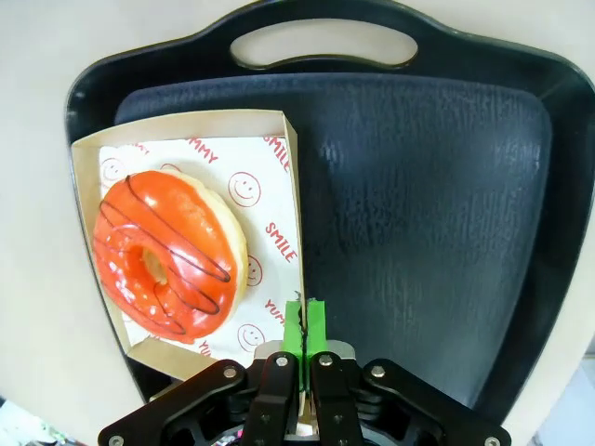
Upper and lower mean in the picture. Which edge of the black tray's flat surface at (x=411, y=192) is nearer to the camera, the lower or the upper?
Upper

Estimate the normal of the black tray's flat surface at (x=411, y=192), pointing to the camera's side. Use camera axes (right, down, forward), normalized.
x=-0.14, y=0.35, z=-0.93

